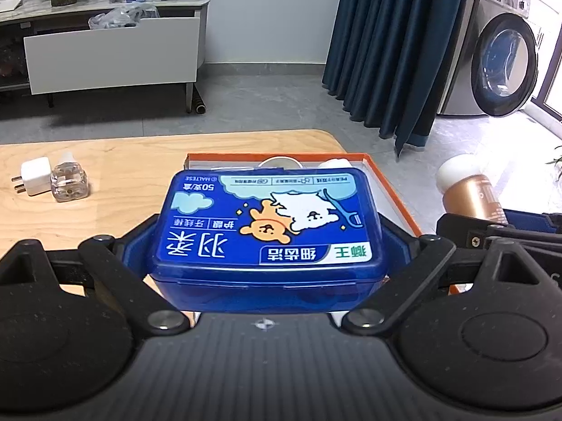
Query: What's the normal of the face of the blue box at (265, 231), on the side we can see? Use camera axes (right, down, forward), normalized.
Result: (0.00, -0.66, -0.75)
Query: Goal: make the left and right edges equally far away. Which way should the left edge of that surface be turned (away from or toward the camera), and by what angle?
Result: Turn it 2 deg toward the camera
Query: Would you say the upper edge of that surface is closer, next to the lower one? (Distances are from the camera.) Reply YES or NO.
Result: NO
